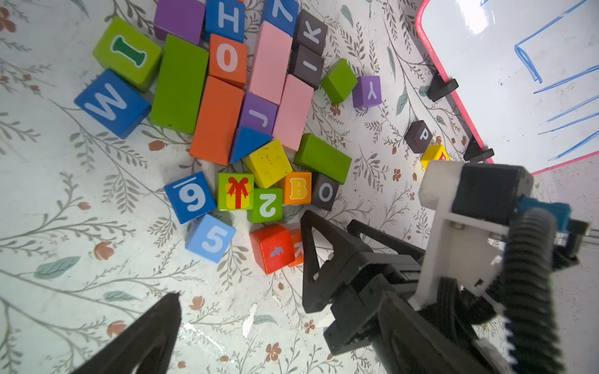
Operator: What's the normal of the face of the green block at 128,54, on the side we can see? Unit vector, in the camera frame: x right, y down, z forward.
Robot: [0.48, 0.08, -0.87]
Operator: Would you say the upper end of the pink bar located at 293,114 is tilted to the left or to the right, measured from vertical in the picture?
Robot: To the right.
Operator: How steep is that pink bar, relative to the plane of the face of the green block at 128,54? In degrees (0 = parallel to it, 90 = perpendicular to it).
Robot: 1°.
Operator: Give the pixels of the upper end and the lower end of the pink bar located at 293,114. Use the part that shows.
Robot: 302,77 and 286,149
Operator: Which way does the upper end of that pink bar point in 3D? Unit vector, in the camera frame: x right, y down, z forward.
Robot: [0.23, -0.97, 0.05]
